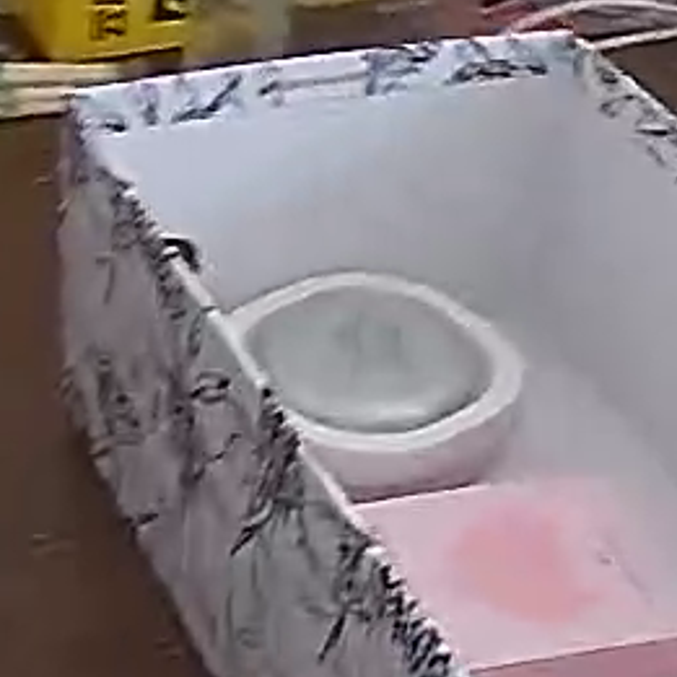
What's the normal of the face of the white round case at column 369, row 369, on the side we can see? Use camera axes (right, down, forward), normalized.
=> [0.11, -0.79, -0.61]
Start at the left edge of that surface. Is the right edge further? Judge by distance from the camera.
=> yes
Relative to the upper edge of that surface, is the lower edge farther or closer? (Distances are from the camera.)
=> closer
